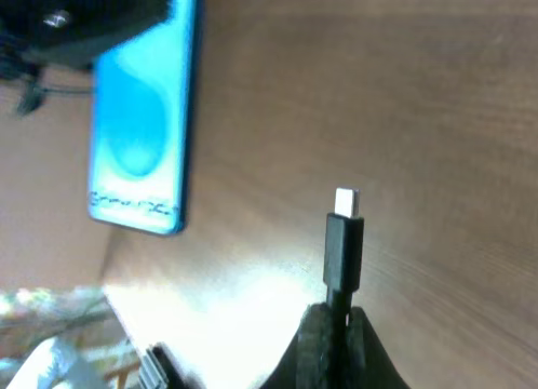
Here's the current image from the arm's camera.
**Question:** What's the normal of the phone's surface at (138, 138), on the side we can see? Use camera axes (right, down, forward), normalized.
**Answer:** [-0.55, 0.04, -0.84]

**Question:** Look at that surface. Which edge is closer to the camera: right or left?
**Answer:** The right edge.

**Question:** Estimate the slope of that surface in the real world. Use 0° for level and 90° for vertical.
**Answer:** 21°.

